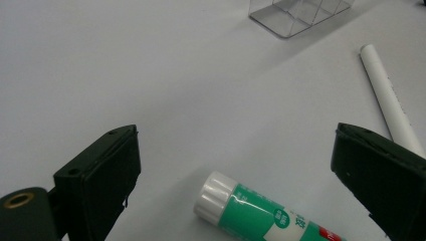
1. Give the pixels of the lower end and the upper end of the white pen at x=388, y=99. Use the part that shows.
x=414, y=158 and x=364, y=45
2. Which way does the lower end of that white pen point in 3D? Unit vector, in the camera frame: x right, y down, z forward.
x=-0.13, y=0.81, z=-0.58
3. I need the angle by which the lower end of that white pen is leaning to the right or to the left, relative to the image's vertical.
24° right
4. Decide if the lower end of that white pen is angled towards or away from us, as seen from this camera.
towards
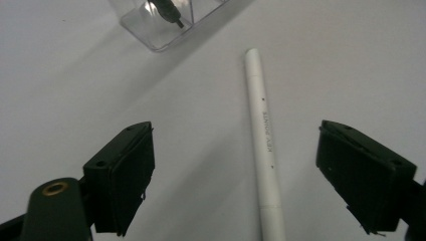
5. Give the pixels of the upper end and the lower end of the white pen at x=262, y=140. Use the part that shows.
x=251, y=48 and x=274, y=240
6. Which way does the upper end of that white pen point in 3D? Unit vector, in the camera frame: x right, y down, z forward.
x=-0.03, y=-0.92, z=0.38
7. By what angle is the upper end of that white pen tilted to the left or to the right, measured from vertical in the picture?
7° left
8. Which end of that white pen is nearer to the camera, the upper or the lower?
lower
